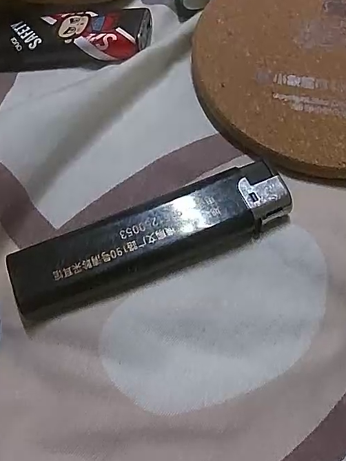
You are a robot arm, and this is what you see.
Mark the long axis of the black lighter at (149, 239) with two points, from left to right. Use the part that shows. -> (13, 294) and (284, 181)
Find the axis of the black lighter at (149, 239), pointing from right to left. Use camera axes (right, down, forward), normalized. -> x=-0.90, y=0.38, z=-0.19
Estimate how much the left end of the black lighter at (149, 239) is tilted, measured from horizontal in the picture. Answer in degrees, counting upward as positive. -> -22
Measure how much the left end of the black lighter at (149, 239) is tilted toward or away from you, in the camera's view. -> toward me by 9°
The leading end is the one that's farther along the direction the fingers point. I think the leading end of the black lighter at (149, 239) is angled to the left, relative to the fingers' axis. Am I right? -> no
